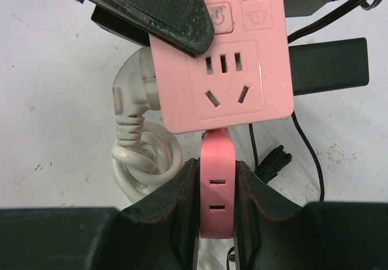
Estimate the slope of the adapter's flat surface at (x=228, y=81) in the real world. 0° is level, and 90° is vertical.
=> 32 degrees.
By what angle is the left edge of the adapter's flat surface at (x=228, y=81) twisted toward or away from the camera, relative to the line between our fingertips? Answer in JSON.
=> {"direction": "toward", "degrees": 2}
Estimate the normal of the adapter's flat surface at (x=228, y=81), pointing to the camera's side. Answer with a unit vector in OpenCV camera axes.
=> [-0.07, 0.17, -0.98]
